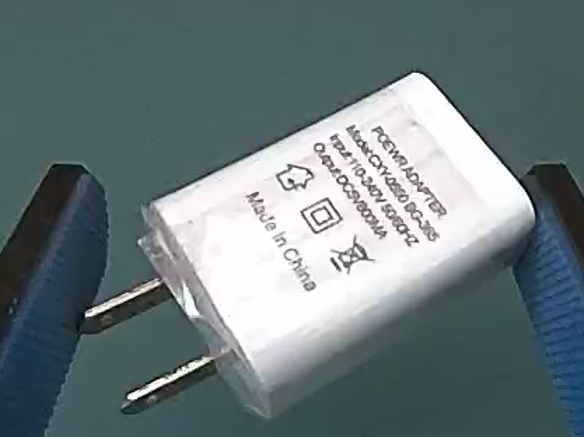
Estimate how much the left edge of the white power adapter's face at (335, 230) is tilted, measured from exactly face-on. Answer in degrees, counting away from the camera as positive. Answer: -5
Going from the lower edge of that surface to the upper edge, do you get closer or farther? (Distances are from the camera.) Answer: Farther
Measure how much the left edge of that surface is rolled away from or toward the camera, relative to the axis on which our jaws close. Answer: 3° toward the camera
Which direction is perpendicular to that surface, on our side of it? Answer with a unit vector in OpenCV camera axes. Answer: [0.04, -0.38, -0.92]
